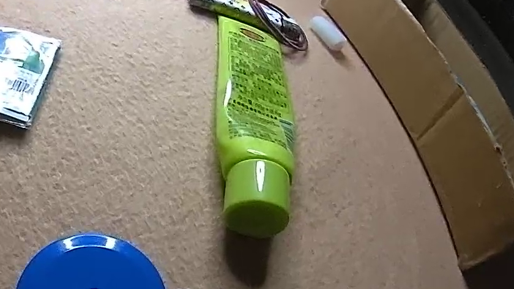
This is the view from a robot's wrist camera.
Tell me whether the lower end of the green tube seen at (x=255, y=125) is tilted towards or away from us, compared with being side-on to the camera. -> towards
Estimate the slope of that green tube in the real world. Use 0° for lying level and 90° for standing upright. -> 7 deg
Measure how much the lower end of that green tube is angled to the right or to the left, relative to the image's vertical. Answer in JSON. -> {"direction": "right", "degrees": 2}
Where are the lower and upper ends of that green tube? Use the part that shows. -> (x=253, y=237) and (x=246, y=14)
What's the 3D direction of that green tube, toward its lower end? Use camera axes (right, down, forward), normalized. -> [0.00, 0.67, -0.74]
